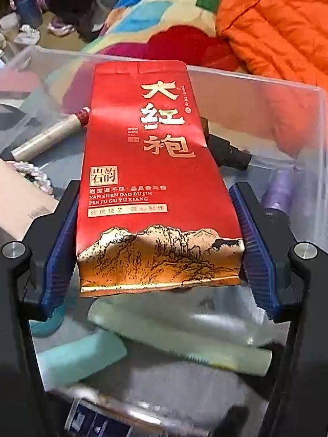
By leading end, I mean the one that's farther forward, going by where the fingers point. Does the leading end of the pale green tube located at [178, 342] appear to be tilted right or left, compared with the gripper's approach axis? left
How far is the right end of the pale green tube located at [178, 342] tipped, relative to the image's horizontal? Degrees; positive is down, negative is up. 17
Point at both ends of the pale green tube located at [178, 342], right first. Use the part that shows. [269, 364] and [89, 308]
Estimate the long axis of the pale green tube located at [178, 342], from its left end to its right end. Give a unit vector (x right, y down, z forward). x=0.93, y=0.27, z=-0.26
